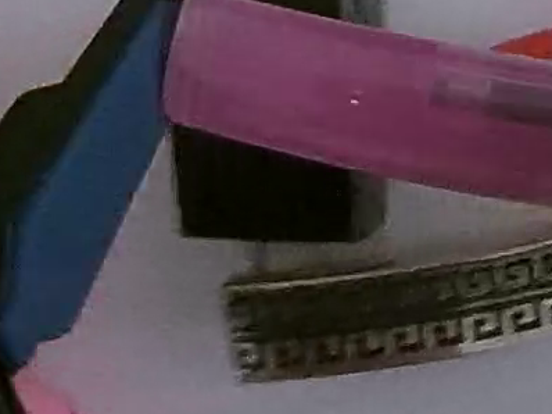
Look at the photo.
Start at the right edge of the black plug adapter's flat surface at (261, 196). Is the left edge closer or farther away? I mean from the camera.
Farther away.
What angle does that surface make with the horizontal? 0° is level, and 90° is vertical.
11°.
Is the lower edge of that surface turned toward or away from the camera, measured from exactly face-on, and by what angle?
Away from the camera by 17°.
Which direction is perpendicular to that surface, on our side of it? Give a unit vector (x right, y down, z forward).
x=-0.31, y=0.29, z=-0.91
